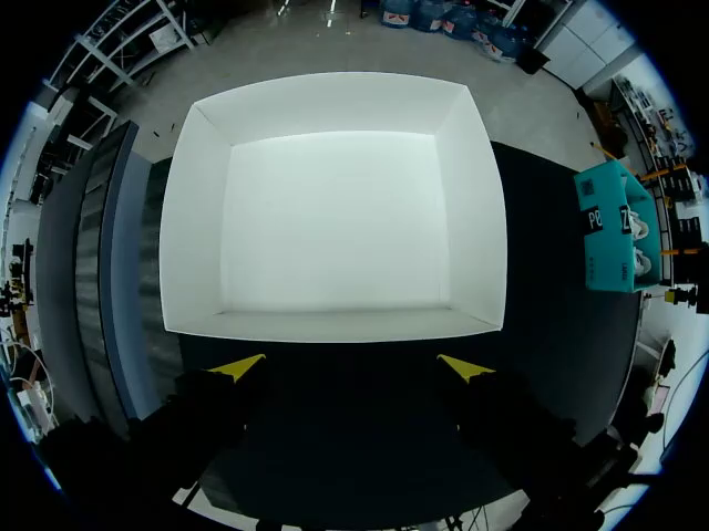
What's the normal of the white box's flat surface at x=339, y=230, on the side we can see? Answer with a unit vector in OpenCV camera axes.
[0.02, -0.02, -1.00]
